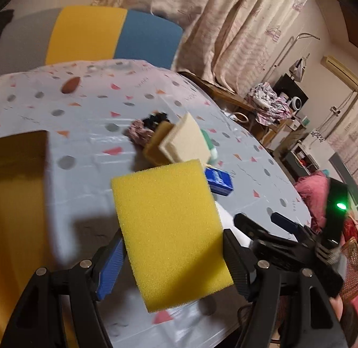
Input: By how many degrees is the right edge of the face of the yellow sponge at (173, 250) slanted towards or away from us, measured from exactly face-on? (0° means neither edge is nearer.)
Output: 7° away from us
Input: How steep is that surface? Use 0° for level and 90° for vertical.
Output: 29°
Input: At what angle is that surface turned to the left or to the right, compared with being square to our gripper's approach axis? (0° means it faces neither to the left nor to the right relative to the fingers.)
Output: 8° to the right
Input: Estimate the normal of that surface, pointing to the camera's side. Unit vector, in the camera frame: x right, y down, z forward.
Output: [0.16, -0.33, -0.93]
